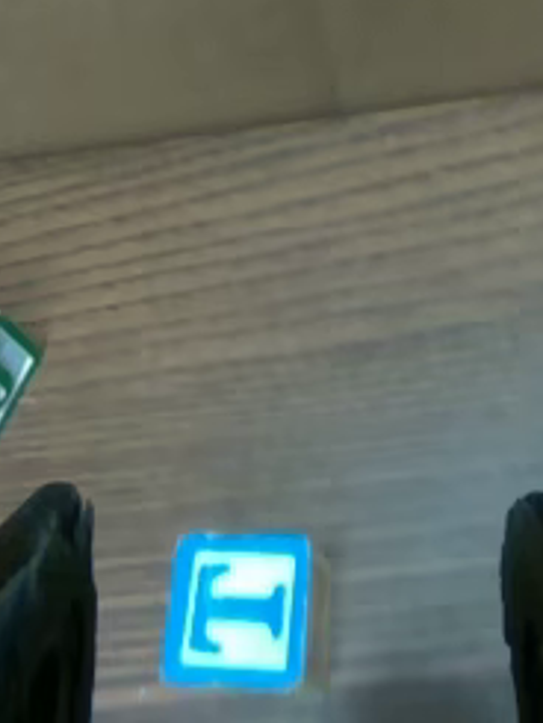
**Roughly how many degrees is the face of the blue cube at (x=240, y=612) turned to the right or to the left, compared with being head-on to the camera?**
12° left

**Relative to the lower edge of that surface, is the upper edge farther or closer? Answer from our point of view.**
farther

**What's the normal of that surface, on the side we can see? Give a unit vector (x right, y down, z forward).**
x=-0.18, y=-0.39, z=-0.91

